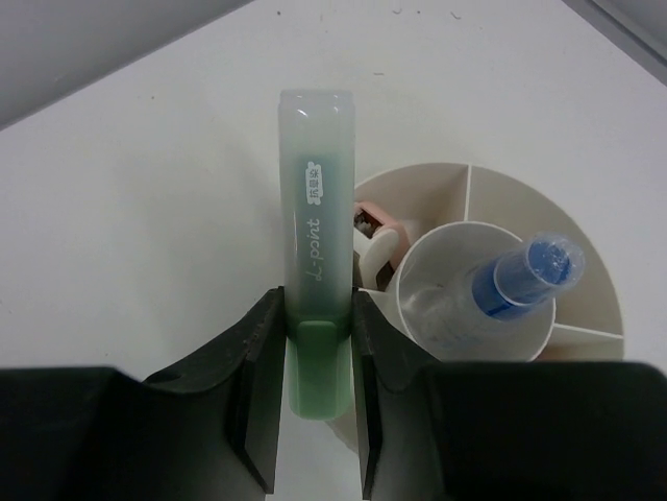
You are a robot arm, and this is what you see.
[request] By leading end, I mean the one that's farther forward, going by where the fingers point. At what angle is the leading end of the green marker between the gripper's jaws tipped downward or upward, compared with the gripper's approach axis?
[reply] 57° upward.
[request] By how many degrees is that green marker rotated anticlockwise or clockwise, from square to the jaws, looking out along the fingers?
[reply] 2° clockwise.
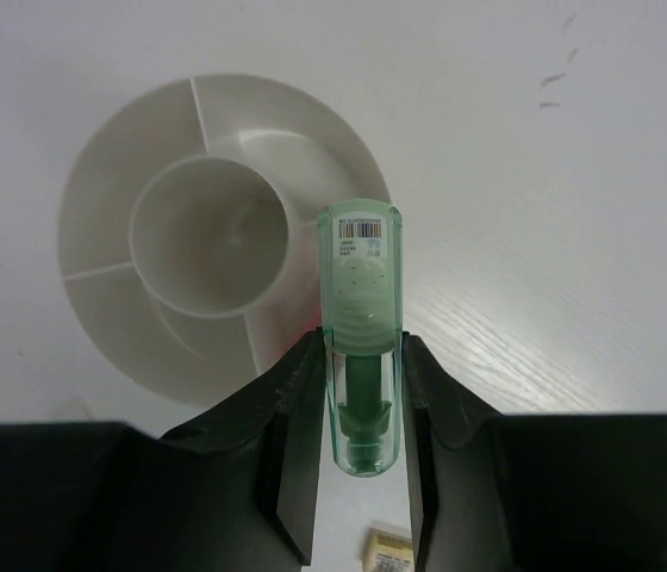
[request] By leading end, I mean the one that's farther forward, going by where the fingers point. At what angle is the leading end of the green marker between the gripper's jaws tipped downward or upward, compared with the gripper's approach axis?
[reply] 47° upward.
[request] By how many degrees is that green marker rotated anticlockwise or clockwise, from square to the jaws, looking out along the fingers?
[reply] 0°.
